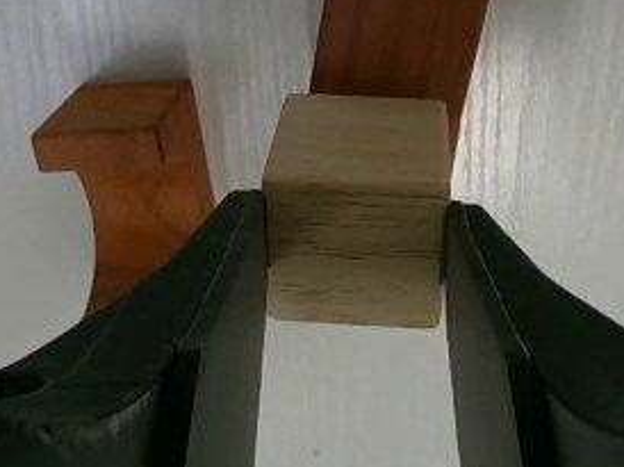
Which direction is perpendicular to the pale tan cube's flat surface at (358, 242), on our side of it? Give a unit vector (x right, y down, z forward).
(-0.13, 0.50, -0.85)
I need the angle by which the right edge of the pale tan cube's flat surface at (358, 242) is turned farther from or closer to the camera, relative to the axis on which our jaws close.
closer to the camera by 5°
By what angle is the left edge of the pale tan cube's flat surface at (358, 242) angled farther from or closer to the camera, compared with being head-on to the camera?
farther from the camera by 6°
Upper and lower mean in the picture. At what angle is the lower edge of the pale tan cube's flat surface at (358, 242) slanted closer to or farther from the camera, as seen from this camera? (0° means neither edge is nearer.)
farther from the camera by 31°
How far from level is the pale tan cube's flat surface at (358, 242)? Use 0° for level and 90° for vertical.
1°
